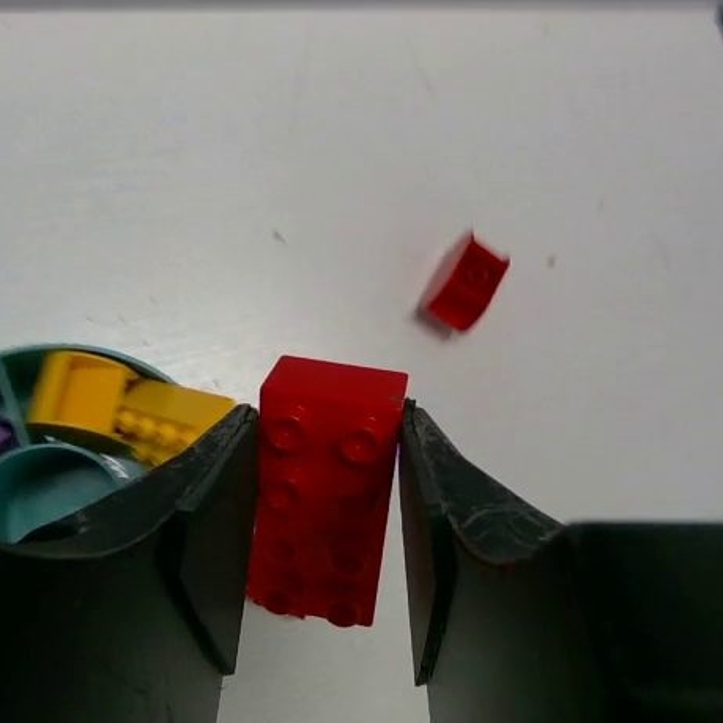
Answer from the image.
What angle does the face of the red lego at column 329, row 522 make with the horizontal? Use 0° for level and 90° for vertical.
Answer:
39°
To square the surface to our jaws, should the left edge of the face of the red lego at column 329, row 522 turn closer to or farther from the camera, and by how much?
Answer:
turn it closer to the camera by 1°
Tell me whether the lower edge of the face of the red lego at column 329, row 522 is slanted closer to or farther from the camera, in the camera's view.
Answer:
farther from the camera
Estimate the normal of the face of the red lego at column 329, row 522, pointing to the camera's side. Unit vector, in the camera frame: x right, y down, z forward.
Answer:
[-0.02, 0.39, -0.92]
